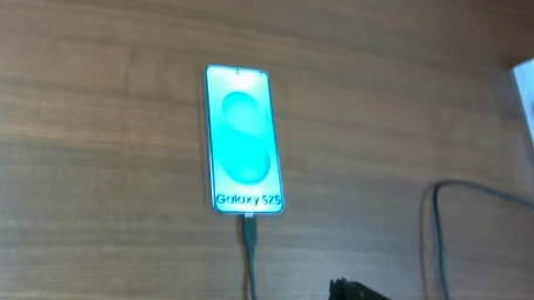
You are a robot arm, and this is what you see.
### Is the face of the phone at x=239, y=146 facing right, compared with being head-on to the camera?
Yes.

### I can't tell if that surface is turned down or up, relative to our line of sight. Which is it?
Up.

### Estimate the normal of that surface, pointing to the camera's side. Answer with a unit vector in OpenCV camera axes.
(0.47, -0.31, -0.83)

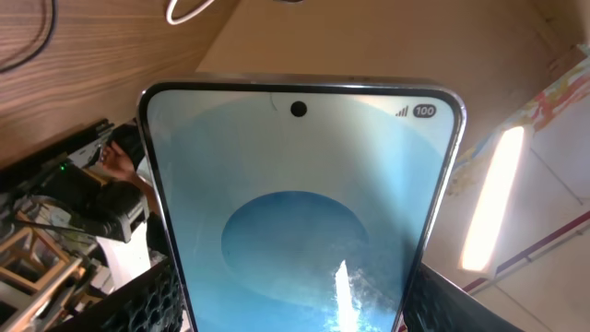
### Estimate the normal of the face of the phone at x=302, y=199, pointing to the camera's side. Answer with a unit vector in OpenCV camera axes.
(-0.03, 0.45, -0.89)

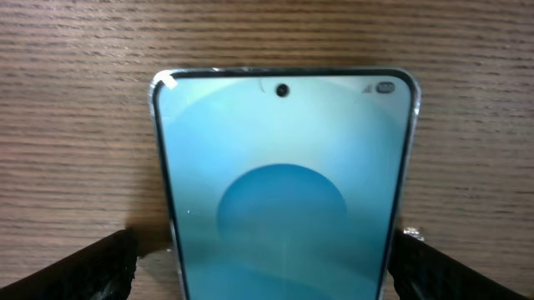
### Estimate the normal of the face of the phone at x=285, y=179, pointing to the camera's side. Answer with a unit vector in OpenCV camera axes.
(-0.02, 0.35, -0.94)

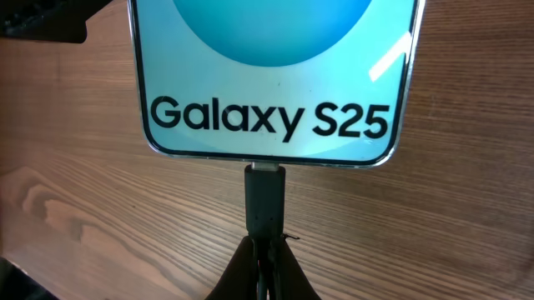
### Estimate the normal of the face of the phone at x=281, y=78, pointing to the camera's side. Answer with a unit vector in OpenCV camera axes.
(-0.12, 0.29, -0.95)

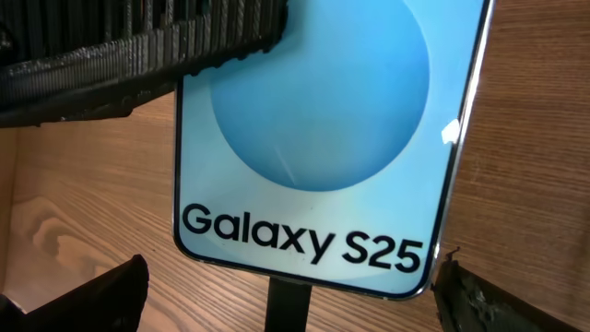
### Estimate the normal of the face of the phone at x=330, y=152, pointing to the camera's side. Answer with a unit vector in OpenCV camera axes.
(-0.17, 0.11, -0.98)

